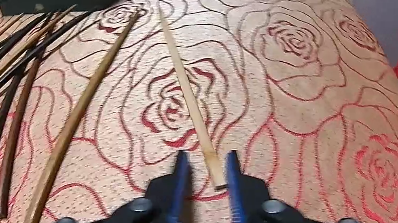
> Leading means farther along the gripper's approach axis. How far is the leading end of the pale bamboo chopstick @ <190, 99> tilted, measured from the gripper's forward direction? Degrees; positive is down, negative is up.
-33
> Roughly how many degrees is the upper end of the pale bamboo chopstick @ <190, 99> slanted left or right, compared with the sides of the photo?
Left by 19 degrees
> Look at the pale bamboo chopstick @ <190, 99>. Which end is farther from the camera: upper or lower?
Upper
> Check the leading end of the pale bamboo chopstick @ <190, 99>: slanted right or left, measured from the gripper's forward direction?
Left
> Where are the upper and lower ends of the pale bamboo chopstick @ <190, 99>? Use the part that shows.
<160, 9> and <222, 189>
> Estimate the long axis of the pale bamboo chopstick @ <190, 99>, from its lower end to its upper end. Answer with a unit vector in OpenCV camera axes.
x=-0.27, y=-0.74, z=0.62
